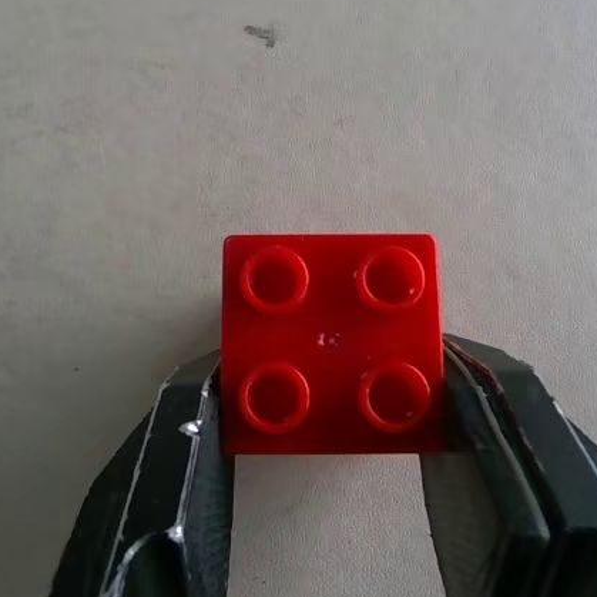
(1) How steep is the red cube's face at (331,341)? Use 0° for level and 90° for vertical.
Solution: 11 degrees.
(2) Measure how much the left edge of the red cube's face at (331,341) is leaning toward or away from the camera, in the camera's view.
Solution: 0 degrees.
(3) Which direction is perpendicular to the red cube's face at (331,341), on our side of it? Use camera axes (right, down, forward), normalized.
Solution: (-0.05, -0.10, -0.99)
